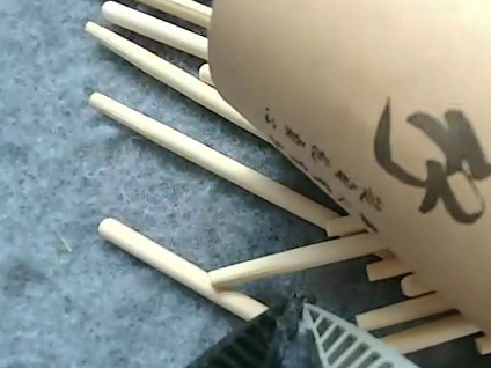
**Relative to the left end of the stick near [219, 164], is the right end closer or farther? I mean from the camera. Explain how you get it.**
Ends: right [332, 221]; left [89, 98]
Axis, left to right (right, down, forward): x=0.87, y=0.44, z=-0.24
Result: closer

